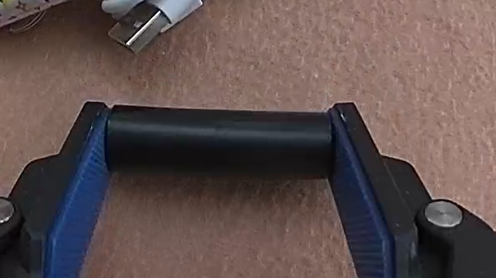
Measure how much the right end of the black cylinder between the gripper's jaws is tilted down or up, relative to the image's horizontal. 3° down
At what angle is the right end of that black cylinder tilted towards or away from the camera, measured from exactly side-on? 1° away
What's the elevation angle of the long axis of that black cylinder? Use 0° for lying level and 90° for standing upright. 3°
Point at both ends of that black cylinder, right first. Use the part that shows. (x=333, y=146) and (x=105, y=135)
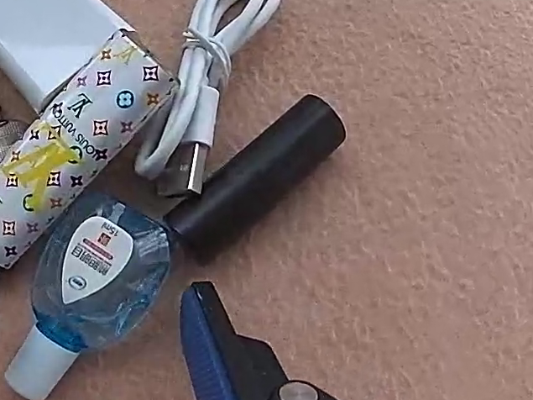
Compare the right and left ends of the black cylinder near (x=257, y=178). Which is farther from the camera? right
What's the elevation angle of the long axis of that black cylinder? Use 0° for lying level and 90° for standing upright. 1°
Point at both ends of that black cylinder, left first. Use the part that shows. (x=179, y=247) and (x=333, y=108)
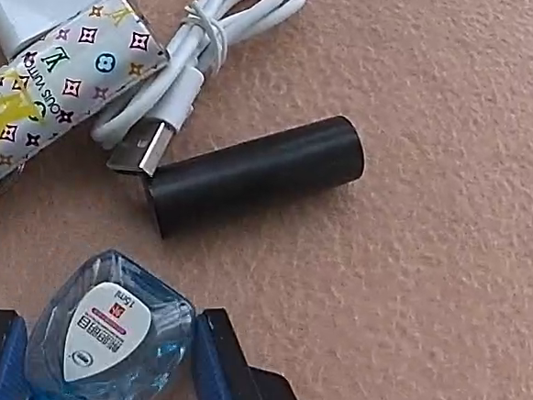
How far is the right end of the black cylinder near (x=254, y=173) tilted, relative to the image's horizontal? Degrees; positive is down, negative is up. -17
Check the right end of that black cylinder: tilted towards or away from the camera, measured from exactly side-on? away
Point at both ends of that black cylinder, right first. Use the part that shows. (x=360, y=140) and (x=148, y=205)
